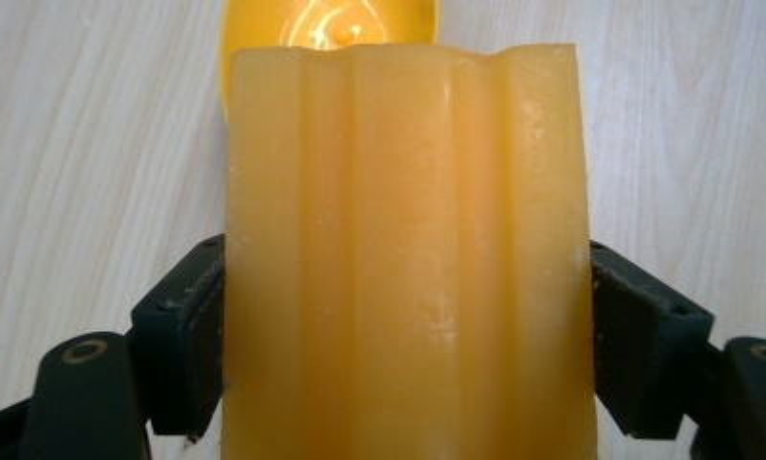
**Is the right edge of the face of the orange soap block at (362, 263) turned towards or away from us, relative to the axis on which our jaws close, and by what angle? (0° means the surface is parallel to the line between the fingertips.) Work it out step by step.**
Normal (right, down, forward): (-0.03, -0.06, -1.00)
Line between the fingertips: (1.00, 0.00, 0.05)
Result: Towards by 5 degrees.

